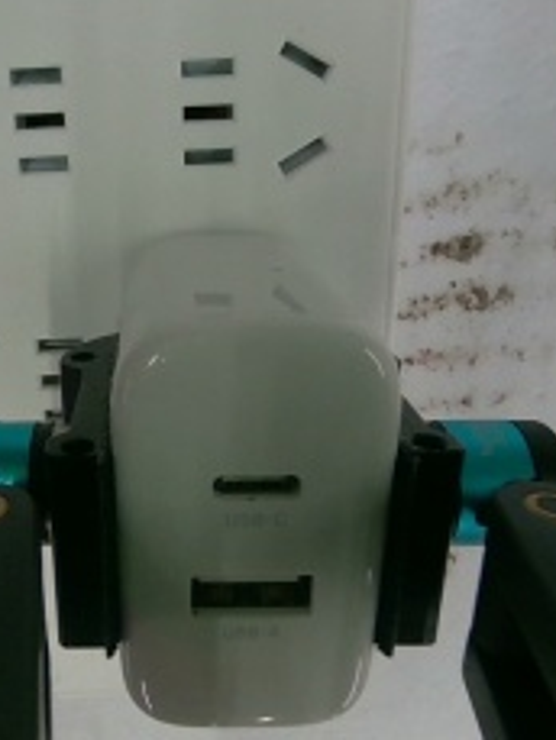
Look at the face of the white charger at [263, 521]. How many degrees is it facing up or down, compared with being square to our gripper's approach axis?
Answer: Down by 1°.
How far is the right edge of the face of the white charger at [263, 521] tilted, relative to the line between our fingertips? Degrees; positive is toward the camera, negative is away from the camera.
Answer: 1
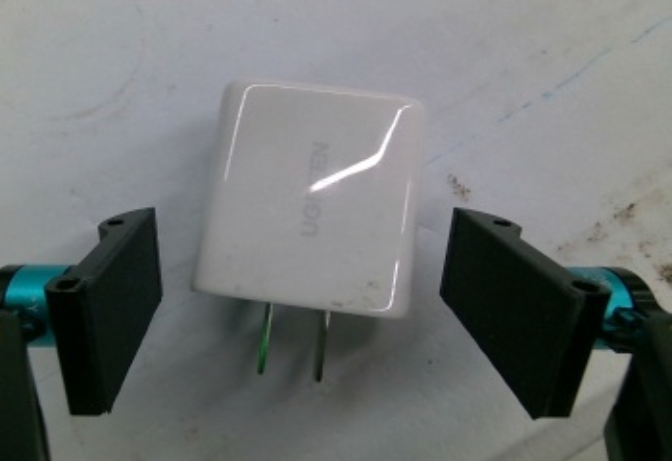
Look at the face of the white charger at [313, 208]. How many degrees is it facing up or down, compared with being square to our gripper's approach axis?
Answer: Up by 29°.
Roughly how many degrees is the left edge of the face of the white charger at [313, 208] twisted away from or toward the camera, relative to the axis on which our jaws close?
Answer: Away by 1°.
